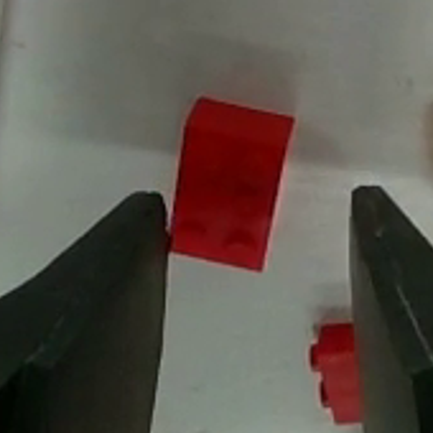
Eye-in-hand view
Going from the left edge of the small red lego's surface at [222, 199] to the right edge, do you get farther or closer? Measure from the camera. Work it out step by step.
Normal (right, down, forward): x=-0.21, y=0.42, z=-0.88
Result: Closer
